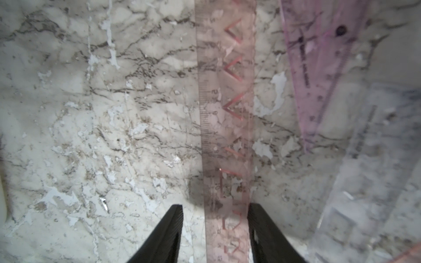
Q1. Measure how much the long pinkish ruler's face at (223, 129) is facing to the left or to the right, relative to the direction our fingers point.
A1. To the left by 11 deg.

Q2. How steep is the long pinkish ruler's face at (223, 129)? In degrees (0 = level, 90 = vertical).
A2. 0 deg.

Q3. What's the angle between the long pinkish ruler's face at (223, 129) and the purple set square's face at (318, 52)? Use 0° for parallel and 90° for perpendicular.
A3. 0 deg.

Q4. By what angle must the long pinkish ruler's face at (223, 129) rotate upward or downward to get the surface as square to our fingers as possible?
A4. Turn it downward by 13 deg.

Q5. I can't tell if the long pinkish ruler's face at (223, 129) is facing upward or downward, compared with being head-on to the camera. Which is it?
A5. Downward.

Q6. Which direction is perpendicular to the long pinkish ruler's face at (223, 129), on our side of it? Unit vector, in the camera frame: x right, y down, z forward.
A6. (-0.21, 0.23, -0.95)

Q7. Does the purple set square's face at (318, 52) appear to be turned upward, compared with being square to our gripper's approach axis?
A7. Yes.

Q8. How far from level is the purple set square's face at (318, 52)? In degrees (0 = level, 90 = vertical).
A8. 0 deg.

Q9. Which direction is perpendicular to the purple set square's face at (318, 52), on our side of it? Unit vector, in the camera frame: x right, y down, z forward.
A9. (-0.21, 0.23, -0.95)

